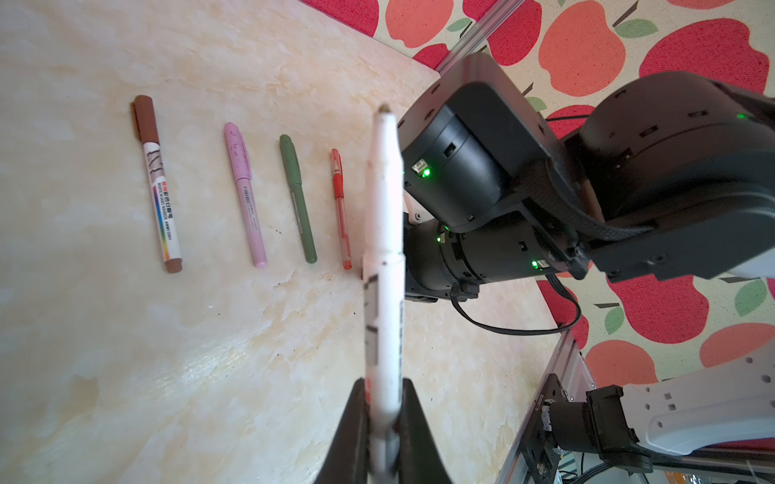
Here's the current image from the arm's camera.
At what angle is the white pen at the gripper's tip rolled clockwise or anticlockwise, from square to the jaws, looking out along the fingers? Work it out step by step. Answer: Ends: upper (386, 103); lower (382, 483)
Axis, lower to upper (right, down, forward): (0.01, -0.97, -0.24)
Fingers: (-0.03, -0.47, 0.88)
Result: 0 degrees.
